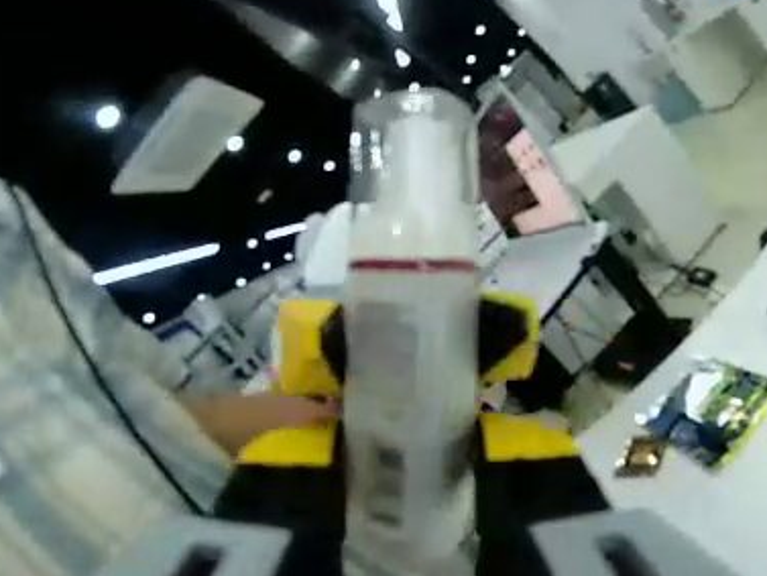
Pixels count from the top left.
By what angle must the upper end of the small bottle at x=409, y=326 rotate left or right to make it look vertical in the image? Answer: 0°
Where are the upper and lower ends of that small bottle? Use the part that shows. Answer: x=410, y=90 and x=408, y=558
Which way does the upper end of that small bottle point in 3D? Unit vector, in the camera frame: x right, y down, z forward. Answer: [0.01, -1.00, 0.01]
